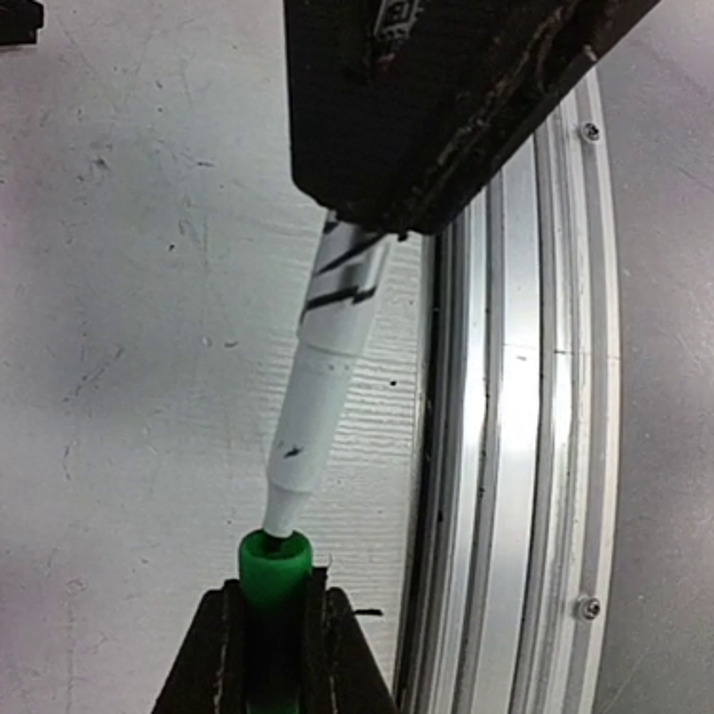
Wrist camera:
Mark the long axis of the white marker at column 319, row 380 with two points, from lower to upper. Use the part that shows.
column 276, row 536 and column 360, row 222
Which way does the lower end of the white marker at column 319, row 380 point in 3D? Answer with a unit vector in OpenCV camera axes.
(-0.26, 0.95, 0.20)
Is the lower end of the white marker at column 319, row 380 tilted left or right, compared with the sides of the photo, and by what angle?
Left by 15 degrees.
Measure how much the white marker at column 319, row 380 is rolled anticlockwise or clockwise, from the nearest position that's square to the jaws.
Clockwise by 15 degrees.
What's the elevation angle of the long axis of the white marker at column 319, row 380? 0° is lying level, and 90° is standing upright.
24 degrees.
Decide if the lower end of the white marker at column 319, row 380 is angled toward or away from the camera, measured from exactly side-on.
Away.
